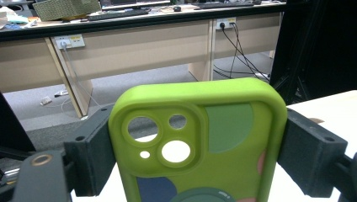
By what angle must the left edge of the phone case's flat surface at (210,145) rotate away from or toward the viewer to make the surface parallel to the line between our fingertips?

0°.

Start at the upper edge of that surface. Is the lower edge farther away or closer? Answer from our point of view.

Farther away.

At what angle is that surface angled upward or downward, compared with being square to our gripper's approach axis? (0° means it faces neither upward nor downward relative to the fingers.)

1° down.

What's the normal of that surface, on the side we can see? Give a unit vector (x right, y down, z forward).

x=0.01, y=0.31, z=-0.95

